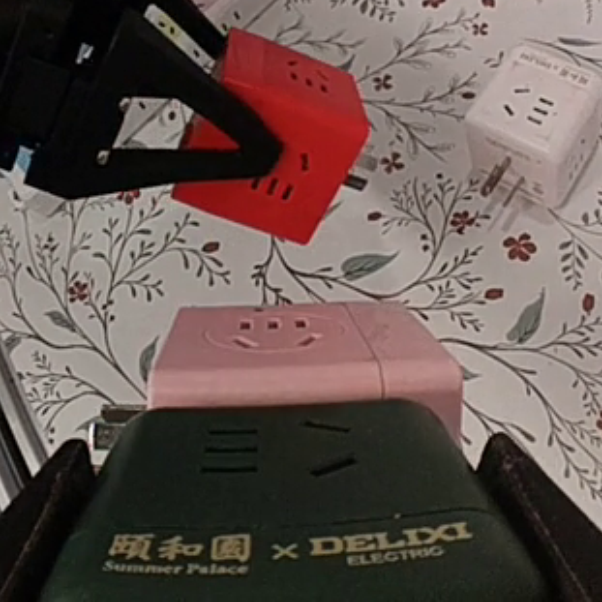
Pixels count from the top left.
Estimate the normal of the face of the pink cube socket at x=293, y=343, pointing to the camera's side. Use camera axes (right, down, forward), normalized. (-0.02, -0.95, -0.32)
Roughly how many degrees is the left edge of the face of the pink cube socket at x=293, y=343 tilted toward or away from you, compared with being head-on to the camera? 3° away from me.
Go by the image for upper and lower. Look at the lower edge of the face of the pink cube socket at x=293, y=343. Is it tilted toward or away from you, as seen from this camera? Toward me.
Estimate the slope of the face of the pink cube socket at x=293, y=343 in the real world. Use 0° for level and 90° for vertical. 51°.
